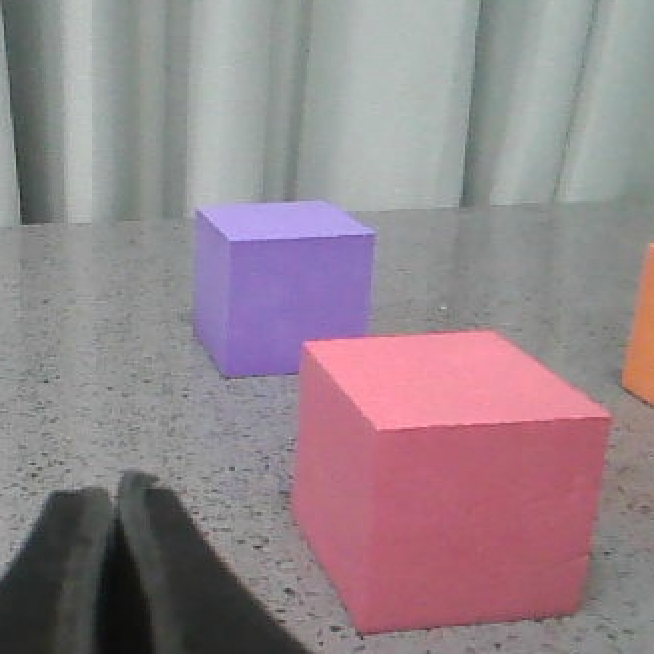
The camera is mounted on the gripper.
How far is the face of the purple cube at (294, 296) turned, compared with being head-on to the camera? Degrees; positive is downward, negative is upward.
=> 19
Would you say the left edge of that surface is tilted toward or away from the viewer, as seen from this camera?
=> toward the viewer
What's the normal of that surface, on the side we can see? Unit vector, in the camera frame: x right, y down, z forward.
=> (0.32, 0.35, -0.88)
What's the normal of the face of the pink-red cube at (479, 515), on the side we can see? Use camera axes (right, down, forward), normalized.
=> (0.30, 0.34, -0.89)
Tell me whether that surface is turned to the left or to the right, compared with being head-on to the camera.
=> to the right
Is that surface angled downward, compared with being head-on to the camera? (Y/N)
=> Y
